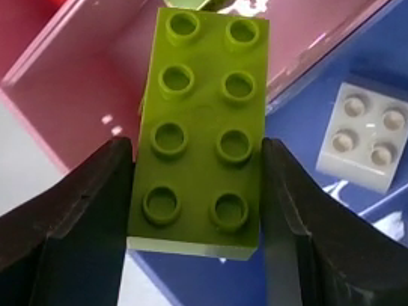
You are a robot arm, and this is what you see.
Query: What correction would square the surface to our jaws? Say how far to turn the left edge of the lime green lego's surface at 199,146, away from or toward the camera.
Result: turn it away from the camera by 2°
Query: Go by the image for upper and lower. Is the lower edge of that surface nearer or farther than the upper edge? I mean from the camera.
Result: nearer
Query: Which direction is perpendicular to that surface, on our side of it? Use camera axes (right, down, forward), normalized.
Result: (0.01, -0.28, -0.96)
